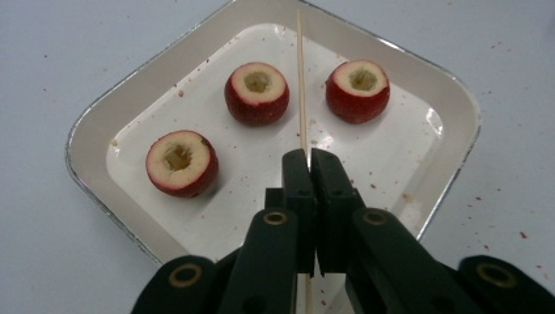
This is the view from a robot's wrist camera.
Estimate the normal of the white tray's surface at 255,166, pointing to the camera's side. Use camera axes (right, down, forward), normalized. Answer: [-0.01, -0.45, -0.89]
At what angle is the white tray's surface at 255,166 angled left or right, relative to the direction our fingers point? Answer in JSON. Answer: {"direction": "left", "degrees": 1}
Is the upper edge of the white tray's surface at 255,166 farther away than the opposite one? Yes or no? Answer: Yes
